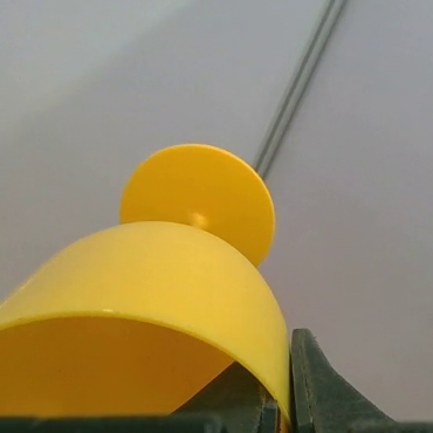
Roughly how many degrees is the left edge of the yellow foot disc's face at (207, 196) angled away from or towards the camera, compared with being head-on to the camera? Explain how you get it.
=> Normal (right, down, forward): (-0.11, 0.22, -0.97)
Result: away by 7 degrees
